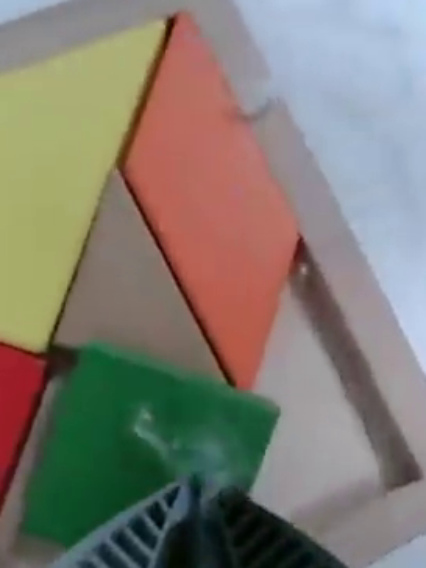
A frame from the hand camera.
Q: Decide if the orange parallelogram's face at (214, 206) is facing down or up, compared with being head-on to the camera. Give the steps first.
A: Normal (right, down, forward): [0.13, -0.23, -0.97]
Result: Up
